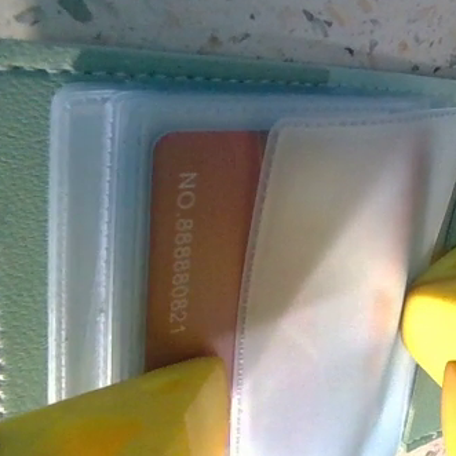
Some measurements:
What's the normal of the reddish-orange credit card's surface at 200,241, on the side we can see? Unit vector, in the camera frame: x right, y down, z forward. x=0.42, y=0.37, z=-0.83
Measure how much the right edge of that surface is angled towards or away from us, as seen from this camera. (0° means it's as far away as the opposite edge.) Away by 24 degrees
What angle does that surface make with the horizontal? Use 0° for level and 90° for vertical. 1 degree
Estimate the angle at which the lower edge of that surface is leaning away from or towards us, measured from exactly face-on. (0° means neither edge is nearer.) Away by 25 degrees
